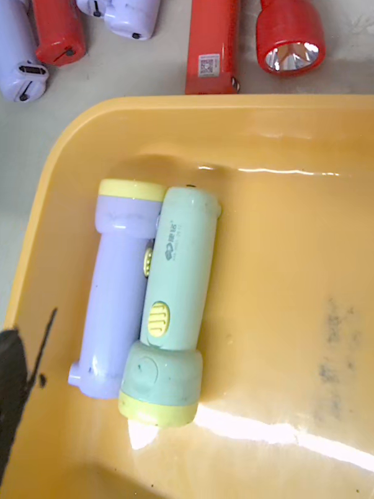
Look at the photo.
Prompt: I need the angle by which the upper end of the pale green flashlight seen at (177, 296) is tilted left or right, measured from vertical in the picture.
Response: 9 degrees right

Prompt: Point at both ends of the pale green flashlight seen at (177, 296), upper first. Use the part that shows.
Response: (194, 188) and (157, 426)

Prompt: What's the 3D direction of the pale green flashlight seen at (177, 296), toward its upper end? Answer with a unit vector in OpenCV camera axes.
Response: (0.16, -0.99, 0.01)

